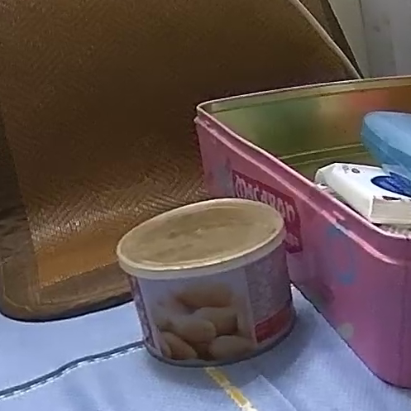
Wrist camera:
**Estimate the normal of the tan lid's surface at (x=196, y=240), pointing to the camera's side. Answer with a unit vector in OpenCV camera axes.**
(-0.20, -0.92, -0.34)

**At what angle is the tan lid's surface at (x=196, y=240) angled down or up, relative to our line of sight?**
Up by 67 degrees

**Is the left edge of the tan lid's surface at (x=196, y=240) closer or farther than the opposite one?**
Farther

